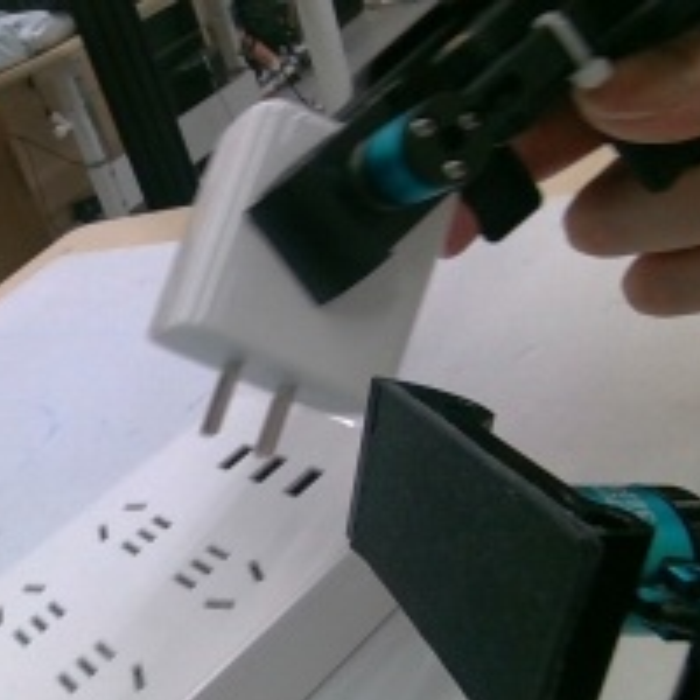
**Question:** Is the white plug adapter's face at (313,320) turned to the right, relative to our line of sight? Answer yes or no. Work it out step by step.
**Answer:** Normal (right, down, forward): (0.57, 0.01, -0.82)
Result: yes

